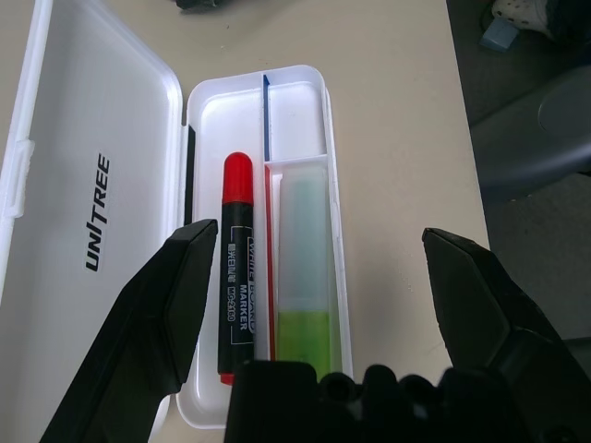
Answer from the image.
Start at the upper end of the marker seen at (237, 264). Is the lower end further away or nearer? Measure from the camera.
Nearer
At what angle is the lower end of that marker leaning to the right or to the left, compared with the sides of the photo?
To the left by 1 degree
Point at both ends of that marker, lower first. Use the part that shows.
(236, 384) and (238, 152)
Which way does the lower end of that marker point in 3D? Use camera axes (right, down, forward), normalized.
[0.04, 0.95, -0.30]
